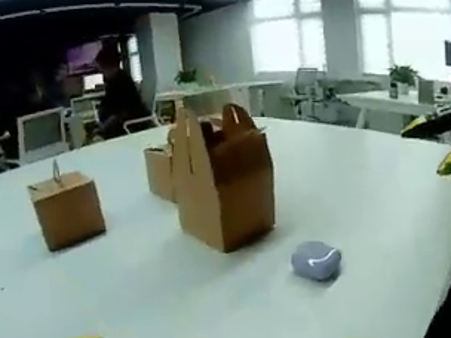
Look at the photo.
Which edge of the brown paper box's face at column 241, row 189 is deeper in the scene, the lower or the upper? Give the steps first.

Normal (right, down, forward): (0.64, 0.14, -0.76)
Result: The lower edge

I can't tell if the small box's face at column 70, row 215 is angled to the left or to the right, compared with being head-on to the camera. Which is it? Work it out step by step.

Normal (right, down, forward): (0.66, 0.17, -0.73)
Result: To the right

